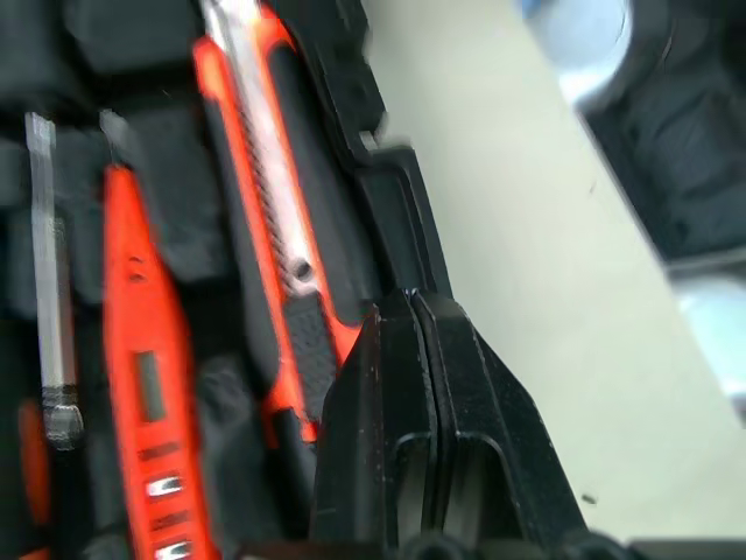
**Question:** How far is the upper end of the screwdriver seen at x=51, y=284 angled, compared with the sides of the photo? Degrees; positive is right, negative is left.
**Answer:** -5

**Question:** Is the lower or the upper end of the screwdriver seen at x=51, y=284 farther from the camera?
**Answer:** Upper

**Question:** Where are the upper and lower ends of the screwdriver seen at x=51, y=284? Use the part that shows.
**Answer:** x=38, y=114 and x=65, y=450

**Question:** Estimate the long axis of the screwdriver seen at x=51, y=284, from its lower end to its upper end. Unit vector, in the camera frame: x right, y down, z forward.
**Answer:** (-0.22, -0.95, 0.21)

